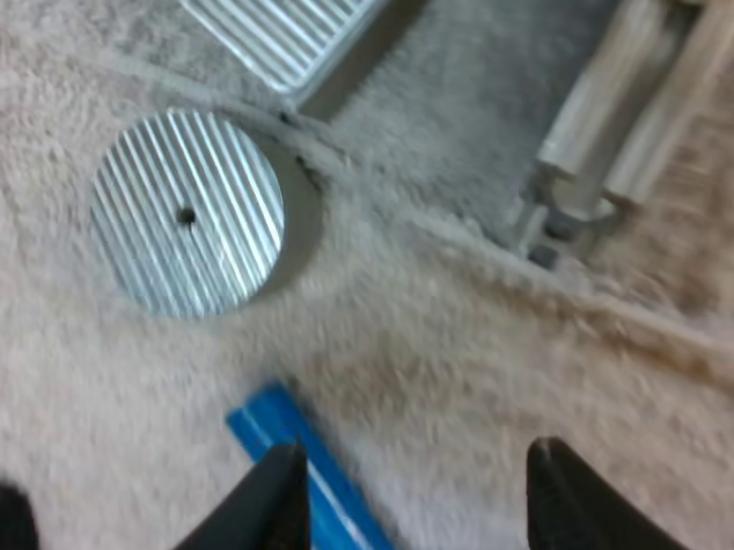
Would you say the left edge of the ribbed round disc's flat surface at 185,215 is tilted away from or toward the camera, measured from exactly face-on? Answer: Away from the camera
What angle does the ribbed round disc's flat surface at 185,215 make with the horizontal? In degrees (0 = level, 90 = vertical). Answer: 1 deg
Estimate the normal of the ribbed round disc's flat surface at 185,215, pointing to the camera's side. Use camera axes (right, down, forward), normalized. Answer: [-0.22, 0.11, -0.97]
